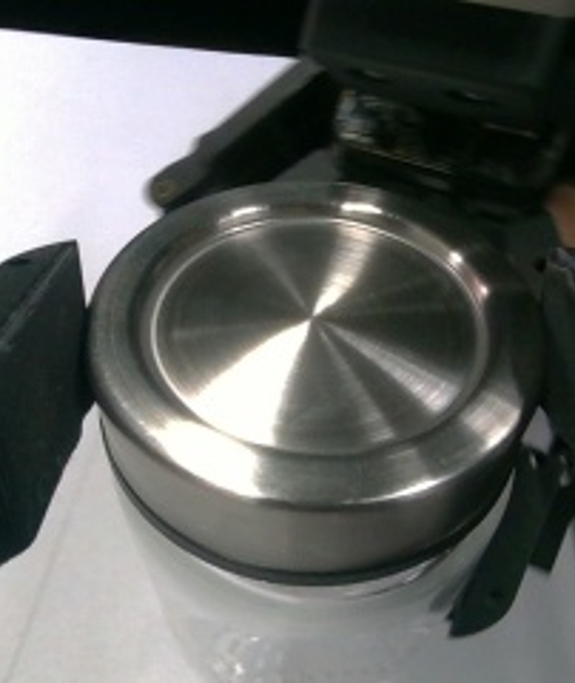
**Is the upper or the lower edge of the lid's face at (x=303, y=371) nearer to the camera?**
The lower edge

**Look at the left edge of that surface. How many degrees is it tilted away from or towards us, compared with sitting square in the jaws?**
0 degrees

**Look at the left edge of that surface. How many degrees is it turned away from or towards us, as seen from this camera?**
3 degrees towards us

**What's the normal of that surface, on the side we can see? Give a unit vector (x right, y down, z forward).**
[0.02, -0.61, -0.80]

